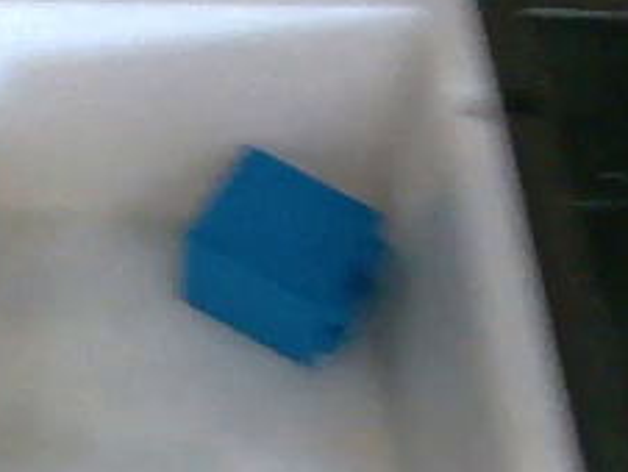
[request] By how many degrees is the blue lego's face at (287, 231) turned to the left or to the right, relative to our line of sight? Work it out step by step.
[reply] Normal (right, down, forward): (0.12, -0.50, -0.86)
Result: 6 degrees right
